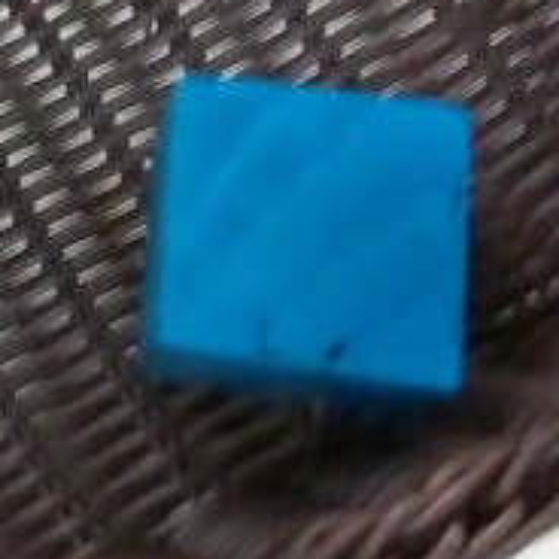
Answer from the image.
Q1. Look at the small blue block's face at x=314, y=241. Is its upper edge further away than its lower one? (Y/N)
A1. Y

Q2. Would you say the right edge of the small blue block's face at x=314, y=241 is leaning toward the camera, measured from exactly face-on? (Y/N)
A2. N

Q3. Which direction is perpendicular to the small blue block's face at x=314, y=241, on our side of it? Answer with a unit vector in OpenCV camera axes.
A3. x=0.18, y=-0.30, z=-0.94

